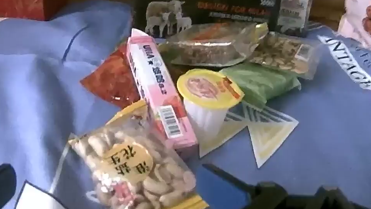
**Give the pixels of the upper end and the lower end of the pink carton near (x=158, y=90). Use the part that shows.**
(x=130, y=30) and (x=185, y=151)

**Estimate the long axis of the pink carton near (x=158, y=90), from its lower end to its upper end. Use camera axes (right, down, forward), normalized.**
x=-0.36, y=-0.69, z=0.63

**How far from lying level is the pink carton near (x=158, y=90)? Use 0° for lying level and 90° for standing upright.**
5°.

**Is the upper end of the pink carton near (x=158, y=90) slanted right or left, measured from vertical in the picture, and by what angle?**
24° left.

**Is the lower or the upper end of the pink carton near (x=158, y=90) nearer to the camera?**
The lower end.

